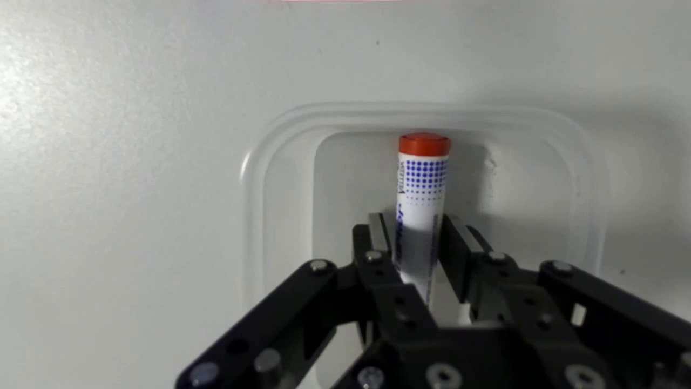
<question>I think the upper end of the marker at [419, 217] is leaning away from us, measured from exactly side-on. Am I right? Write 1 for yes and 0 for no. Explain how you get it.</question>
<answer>Ends: upper [423, 132]; lower [416, 303]
Axis, lower to upper (right, down, forward): (-0.02, -0.95, -0.32)
Result: 0</answer>
